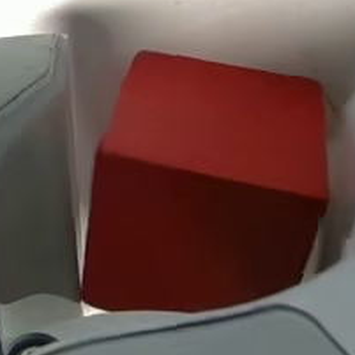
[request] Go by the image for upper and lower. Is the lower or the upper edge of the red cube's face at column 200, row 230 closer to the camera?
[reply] Upper
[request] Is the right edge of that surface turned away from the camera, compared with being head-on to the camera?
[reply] Nope
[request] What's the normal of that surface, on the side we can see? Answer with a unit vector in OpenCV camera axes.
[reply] (-0.17, 0.49, -0.86)
